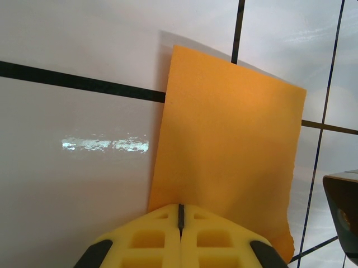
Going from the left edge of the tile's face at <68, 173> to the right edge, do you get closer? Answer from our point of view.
No.
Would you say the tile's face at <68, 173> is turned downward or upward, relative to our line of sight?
Downward.
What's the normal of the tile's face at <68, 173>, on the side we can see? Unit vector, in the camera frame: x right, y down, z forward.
x=0.55, y=0.12, z=-0.82
